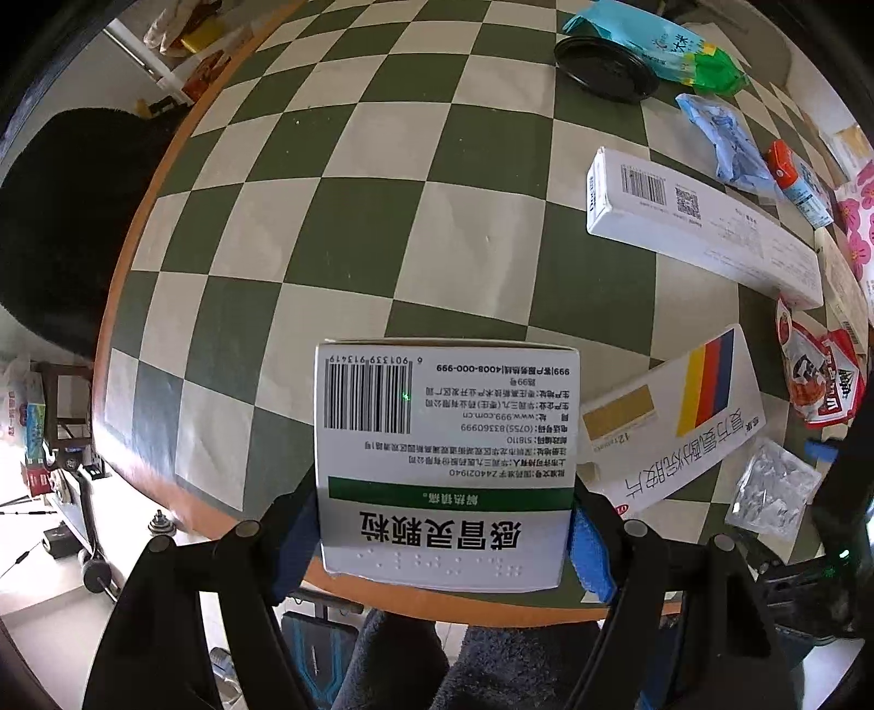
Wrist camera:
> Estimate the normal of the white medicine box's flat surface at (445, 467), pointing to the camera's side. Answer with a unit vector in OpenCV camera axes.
[-0.09, -0.09, -0.99]
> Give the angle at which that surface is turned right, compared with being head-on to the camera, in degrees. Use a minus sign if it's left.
-4
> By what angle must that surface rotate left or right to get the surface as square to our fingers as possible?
Turn it 5 degrees right.
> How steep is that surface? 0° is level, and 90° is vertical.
2 degrees.
